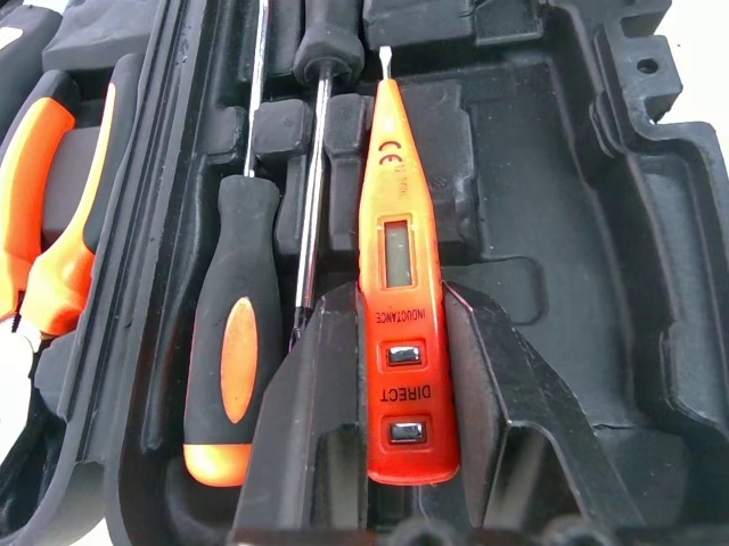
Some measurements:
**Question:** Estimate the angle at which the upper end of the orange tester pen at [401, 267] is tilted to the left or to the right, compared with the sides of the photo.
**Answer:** Left by 4 degrees.

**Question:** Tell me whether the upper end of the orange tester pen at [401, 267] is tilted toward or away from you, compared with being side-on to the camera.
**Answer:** Away.

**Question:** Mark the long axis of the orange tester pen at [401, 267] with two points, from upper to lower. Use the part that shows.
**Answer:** [384, 48] and [418, 485]

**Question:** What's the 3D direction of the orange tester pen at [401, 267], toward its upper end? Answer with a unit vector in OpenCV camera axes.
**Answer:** x=-0.03, y=-0.89, z=0.46

